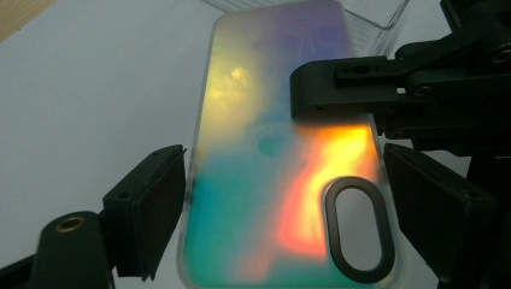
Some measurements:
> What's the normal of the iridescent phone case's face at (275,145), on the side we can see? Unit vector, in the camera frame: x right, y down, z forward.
[-0.05, -0.41, -0.91]
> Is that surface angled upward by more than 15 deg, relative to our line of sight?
Yes.
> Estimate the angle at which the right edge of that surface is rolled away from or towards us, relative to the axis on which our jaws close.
Towards us by 3 deg.
